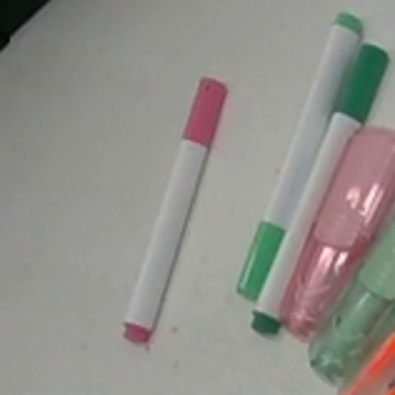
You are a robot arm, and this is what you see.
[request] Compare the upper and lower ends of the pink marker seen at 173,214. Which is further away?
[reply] upper
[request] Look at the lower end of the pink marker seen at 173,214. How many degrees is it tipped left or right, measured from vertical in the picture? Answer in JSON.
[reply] {"direction": "left", "degrees": 17}
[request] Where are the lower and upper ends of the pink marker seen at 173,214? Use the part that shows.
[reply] 133,343 and 215,80
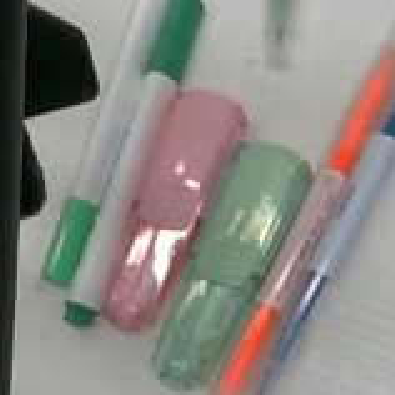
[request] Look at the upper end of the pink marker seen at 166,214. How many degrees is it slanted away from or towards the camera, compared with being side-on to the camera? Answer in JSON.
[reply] {"direction": "away", "degrees": 9}
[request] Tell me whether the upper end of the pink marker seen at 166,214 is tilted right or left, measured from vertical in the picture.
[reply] right
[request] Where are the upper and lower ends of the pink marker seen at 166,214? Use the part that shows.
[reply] 213,93 and 122,329
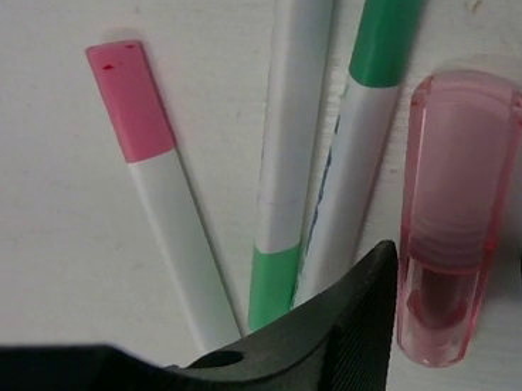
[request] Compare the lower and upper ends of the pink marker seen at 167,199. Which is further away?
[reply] lower
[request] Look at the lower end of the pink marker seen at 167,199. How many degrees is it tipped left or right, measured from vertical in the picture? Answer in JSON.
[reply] {"direction": "right", "degrees": 20}
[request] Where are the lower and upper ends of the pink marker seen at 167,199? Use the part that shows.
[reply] 221,346 and 111,42
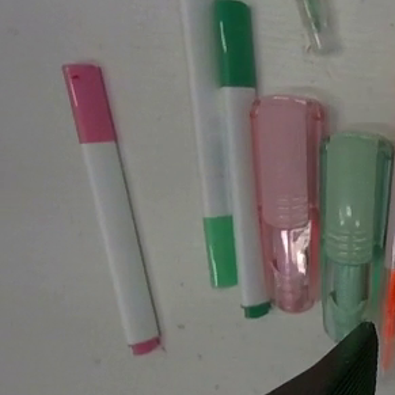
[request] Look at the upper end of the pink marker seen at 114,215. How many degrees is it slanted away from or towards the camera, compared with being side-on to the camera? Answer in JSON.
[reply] {"direction": "towards", "degrees": 6}
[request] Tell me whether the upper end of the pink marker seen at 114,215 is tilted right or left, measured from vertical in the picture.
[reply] left
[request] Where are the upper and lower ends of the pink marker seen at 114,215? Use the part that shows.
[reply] 77,64 and 149,352
